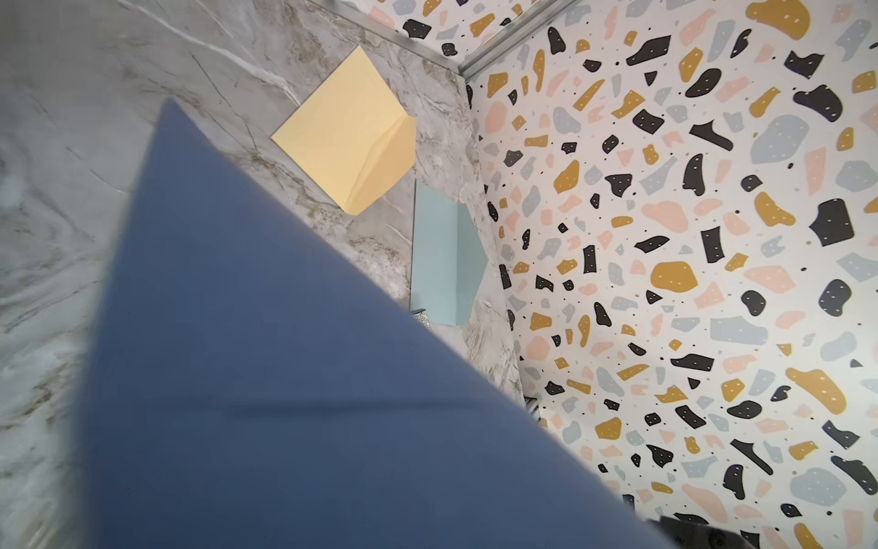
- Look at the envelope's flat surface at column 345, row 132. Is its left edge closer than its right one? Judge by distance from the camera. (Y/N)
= Y
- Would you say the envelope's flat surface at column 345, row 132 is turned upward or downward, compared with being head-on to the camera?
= up
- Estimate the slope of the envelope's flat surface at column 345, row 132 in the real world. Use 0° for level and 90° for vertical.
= 1°
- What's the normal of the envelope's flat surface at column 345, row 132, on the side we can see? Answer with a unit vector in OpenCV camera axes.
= x=0.72, y=-0.14, z=-0.68
